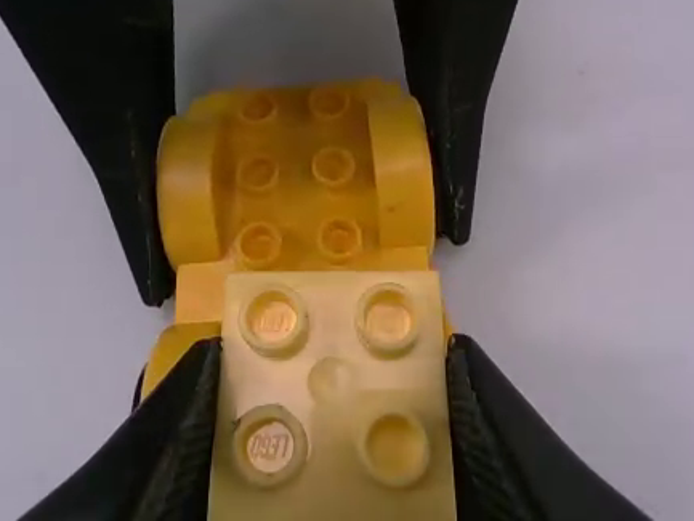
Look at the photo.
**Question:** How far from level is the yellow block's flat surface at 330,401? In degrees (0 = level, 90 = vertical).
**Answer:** 2°.

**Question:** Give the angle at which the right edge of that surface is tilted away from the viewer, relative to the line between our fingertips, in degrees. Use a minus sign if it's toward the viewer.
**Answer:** -3

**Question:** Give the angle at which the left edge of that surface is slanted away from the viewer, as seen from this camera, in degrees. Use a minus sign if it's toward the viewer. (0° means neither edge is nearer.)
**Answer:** 4

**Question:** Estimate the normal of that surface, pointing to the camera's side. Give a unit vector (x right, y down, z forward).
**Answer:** (-0.05, -0.28, -0.96)

